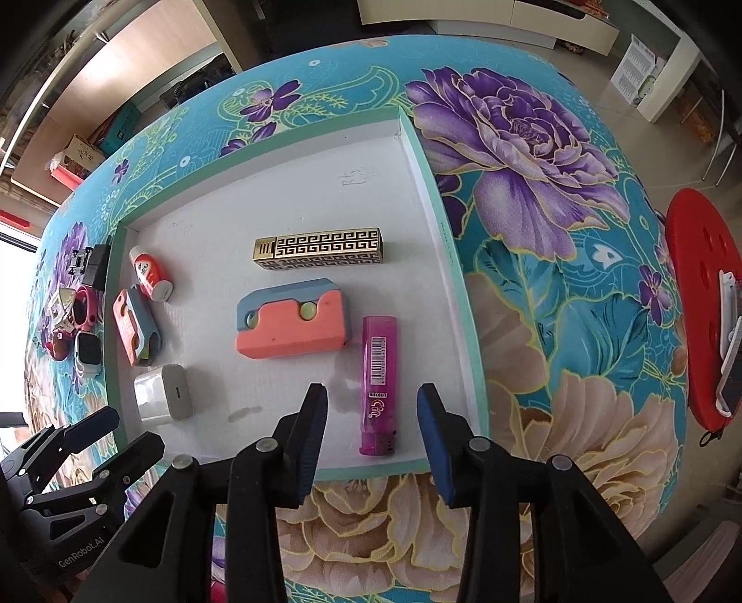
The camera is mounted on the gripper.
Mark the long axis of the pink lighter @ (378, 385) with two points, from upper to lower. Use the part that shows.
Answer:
(378, 316) and (378, 455)
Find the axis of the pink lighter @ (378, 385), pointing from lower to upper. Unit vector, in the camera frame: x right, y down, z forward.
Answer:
[0.00, -0.98, 0.19]
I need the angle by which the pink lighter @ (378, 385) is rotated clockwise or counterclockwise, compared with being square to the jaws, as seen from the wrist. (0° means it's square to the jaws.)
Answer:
0°
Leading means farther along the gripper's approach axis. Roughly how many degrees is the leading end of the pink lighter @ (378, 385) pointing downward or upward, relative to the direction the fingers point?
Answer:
67° upward
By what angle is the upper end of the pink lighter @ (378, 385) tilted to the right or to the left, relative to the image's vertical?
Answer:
0°
